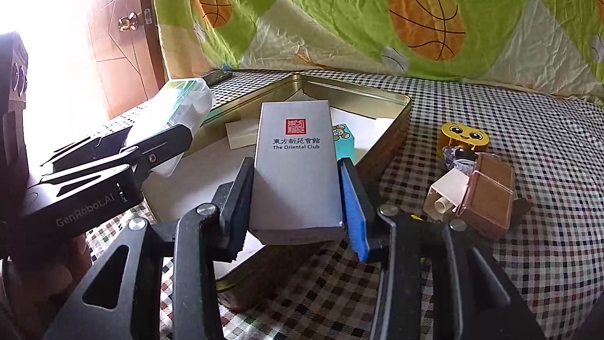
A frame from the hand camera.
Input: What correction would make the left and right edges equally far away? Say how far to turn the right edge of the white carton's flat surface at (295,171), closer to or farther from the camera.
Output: turn it 5° farther from the camera
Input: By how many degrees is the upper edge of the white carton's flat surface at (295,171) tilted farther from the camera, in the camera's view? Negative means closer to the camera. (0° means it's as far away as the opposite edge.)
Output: 29
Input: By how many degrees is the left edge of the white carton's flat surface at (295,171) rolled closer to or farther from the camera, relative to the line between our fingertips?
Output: 4° farther
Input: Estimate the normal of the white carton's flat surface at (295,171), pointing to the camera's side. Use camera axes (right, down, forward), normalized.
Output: [-0.05, -0.49, -0.87]
